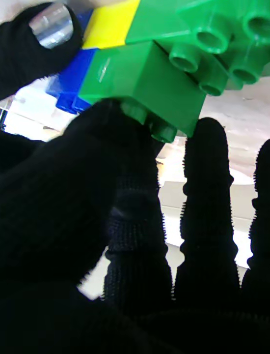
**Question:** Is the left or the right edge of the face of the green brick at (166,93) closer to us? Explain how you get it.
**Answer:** Normal (right, down, forward): (0.52, 0.23, -0.82)
Result: The left edge.

